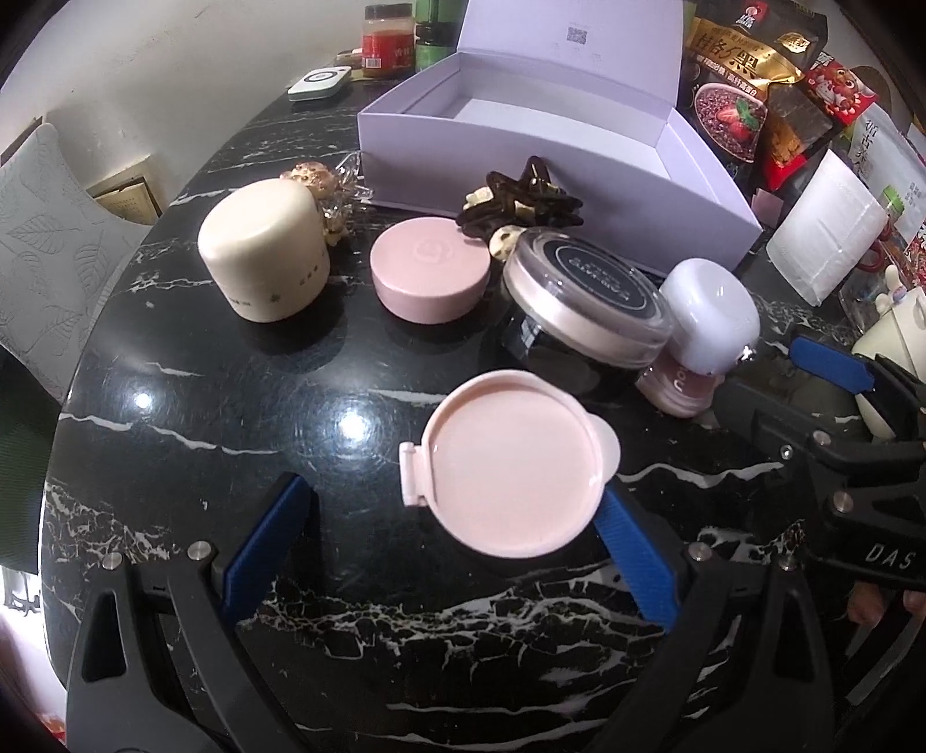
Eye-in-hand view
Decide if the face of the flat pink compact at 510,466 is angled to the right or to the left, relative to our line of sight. To the right
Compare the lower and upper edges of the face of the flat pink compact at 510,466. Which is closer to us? The lower edge
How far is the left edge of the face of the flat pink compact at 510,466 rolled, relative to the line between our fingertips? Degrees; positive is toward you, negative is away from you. 2
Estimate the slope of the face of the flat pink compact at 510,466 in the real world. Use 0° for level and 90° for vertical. 1°
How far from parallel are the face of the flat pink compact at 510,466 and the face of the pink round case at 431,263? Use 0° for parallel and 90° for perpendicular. 2°
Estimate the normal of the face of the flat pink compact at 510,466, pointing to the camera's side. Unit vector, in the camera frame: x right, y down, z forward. [0.07, -0.47, -0.88]
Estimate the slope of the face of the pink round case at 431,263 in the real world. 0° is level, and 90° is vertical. 1°
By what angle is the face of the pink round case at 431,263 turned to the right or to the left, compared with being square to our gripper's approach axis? To the right by 3°
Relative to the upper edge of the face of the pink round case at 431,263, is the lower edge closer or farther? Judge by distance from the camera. Closer
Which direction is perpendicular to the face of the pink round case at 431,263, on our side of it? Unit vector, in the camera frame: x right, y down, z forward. [0.08, -0.43, -0.90]
